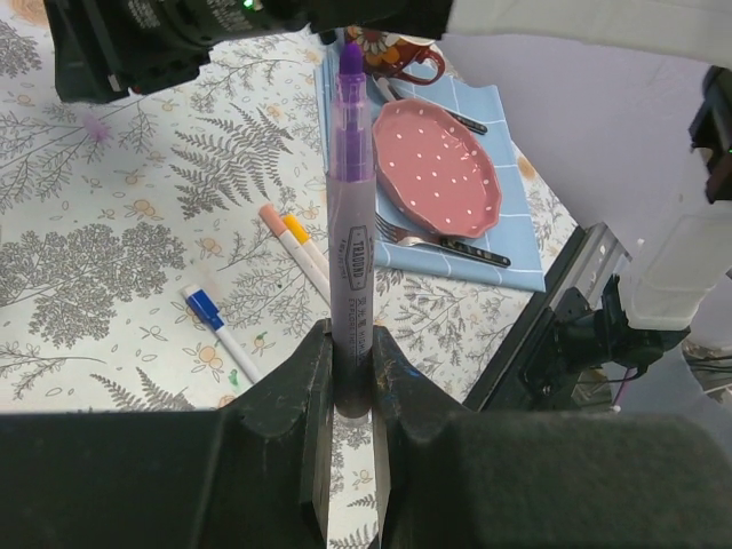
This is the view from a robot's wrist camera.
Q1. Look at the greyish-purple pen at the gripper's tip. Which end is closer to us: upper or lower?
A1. The upper end

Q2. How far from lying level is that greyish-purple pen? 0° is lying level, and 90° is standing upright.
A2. 47 degrees

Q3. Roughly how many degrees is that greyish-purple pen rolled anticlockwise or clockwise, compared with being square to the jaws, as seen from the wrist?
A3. 0 degrees

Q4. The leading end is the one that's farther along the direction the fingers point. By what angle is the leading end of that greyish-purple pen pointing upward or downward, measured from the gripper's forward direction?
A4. Upward by 72 degrees

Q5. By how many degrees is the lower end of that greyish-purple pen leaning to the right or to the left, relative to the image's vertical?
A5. 0 degrees

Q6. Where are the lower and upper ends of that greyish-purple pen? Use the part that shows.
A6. x=352, y=419 and x=351, y=44

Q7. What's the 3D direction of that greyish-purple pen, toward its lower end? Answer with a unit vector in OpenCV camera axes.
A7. [-0.01, 0.85, 0.52]

